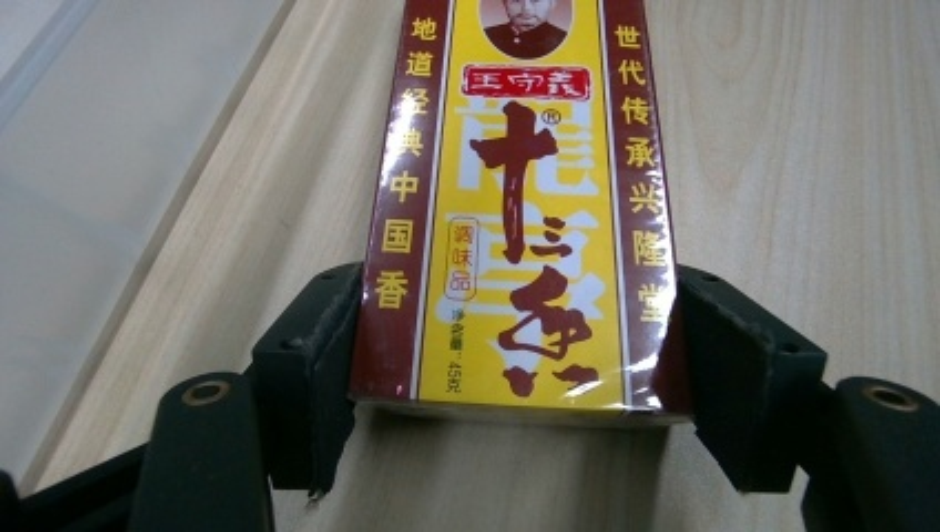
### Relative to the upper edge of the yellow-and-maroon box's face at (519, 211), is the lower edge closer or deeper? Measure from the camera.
closer

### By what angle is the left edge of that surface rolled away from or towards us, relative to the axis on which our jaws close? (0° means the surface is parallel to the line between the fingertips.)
2° away

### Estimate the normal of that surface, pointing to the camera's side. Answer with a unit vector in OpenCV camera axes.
x=-0.03, y=-0.34, z=-0.94

